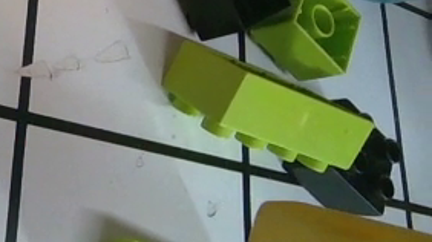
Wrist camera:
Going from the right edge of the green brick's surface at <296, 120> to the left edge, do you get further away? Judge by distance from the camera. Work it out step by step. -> Normal (right, down, forward): x=0.61, y=0.40, z=-0.69
Result: No
